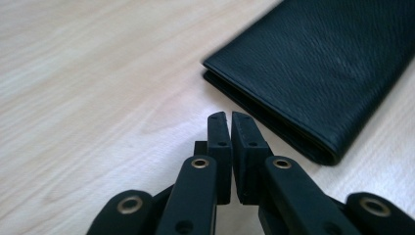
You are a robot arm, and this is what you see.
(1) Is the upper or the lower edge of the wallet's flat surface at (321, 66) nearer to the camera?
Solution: The lower edge
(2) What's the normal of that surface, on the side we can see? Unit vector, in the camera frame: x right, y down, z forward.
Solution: [-0.04, -0.50, -0.87]
